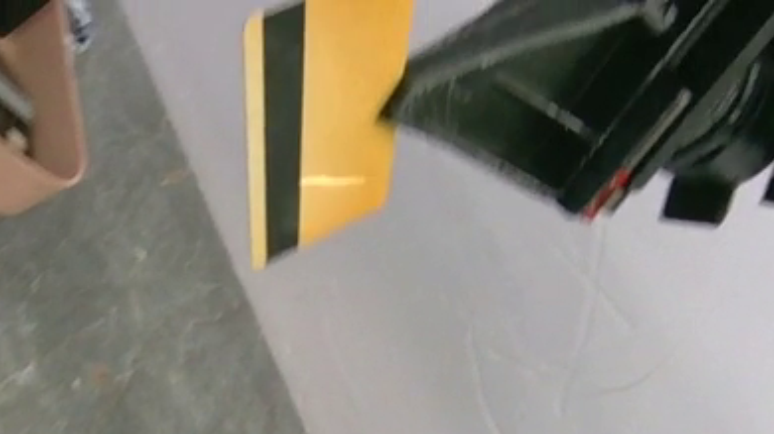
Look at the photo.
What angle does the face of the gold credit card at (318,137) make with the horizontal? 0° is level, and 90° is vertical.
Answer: 65 degrees
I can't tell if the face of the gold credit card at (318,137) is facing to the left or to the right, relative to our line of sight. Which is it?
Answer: to the right
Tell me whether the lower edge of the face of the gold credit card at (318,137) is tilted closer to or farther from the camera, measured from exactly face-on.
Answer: farther from the camera
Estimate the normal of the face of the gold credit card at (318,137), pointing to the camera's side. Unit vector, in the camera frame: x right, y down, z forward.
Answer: [0.60, 0.55, -0.58]
